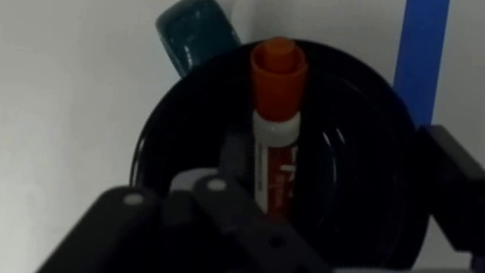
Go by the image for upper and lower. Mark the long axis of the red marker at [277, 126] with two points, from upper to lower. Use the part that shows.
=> [281, 37] and [274, 216]
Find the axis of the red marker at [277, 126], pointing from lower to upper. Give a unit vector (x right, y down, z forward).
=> [-0.02, -0.70, -0.71]
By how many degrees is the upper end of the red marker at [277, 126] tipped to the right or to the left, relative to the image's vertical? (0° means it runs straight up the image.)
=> 2 degrees to the right
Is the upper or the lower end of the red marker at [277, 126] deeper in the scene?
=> the lower end
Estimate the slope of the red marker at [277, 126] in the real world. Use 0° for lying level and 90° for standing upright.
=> 45 degrees
